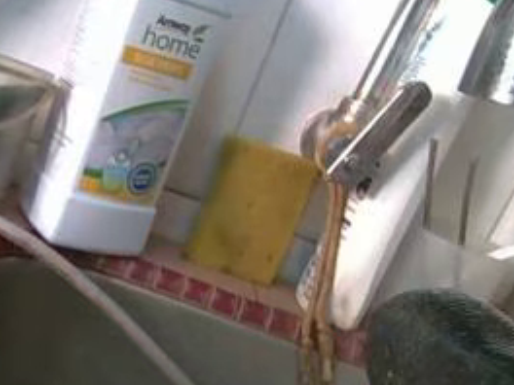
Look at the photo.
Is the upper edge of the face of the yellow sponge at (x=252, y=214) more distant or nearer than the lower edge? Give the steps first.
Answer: Normal (right, down, forward): (0.14, 0.22, -0.97)
Result: nearer
